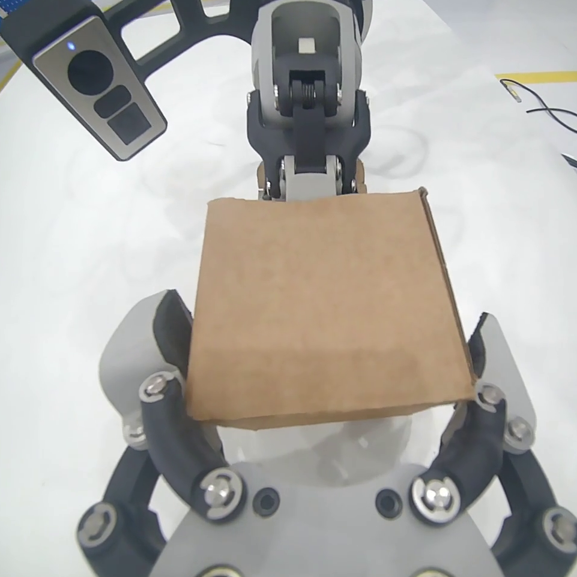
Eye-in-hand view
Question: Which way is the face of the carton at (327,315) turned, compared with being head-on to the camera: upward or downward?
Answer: up

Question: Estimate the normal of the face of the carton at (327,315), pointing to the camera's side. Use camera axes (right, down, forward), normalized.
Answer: (-0.15, -0.50, -0.85)

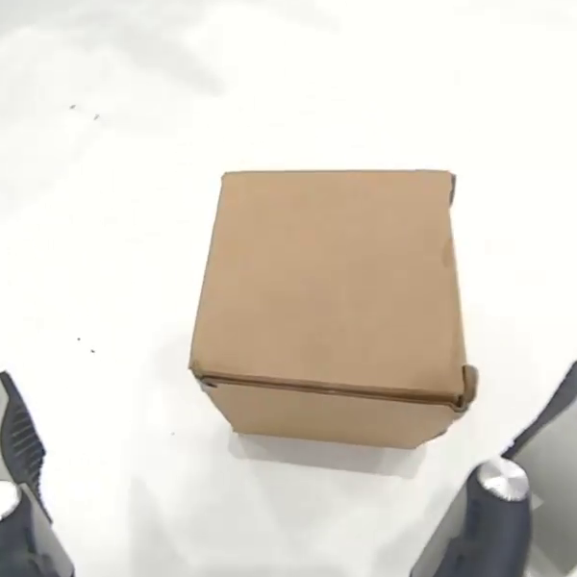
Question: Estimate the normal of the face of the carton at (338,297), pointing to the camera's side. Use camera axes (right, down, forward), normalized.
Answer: (-0.08, -0.46, -0.88)

